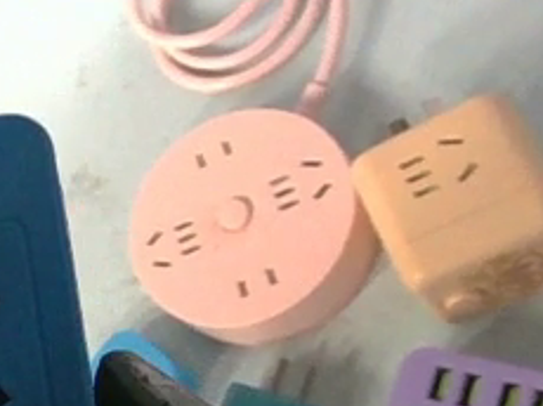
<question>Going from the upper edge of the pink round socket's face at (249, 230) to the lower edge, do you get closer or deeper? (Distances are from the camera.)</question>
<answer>closer</answer>
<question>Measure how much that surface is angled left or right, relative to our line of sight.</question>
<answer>25 degrees left</answer>
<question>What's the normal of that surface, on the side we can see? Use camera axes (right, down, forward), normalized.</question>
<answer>x=-0.38, y=-0.37, z=-0.85</answer>
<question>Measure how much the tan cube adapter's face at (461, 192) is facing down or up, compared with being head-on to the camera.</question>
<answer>23 degrees up</answer>
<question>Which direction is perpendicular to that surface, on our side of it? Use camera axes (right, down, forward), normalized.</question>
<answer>x=-0.37, y=-0.37, z=-0.85</answer>
